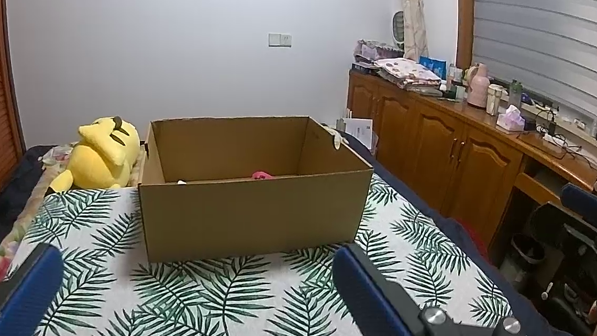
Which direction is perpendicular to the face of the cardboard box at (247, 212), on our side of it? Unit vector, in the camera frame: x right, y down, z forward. (0.36, 0.48, -0.80)
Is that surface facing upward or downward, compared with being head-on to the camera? Downward.
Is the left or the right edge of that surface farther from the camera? The right edge.
